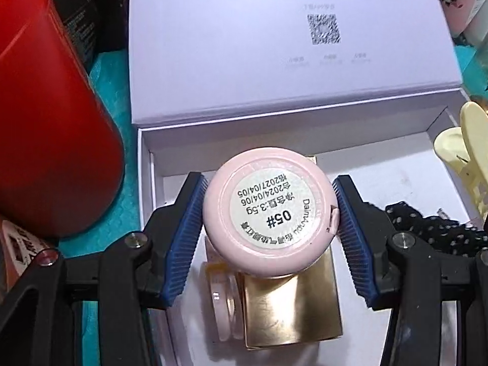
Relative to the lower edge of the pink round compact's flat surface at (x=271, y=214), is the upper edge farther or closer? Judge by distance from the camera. Farther.
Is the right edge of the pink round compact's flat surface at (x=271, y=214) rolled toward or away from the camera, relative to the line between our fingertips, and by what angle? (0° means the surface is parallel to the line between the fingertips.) Away from the camera by 3 degrees.
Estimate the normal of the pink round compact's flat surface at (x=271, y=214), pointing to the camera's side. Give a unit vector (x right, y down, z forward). [0.00, -0.35, -0.94]
